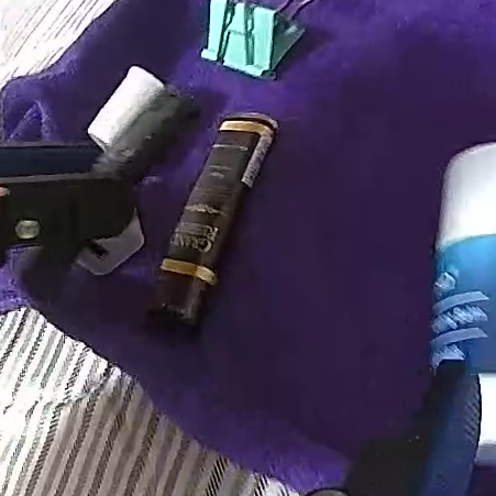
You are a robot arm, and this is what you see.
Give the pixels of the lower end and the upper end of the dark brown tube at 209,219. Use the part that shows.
170,330 and 255,110
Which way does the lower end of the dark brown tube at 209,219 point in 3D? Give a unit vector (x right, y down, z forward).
x=-0.34, y=0.89, z=-0.32
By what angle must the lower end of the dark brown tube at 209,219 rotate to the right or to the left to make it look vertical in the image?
turn it 21° right
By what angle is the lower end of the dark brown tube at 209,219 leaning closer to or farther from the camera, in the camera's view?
20° closer
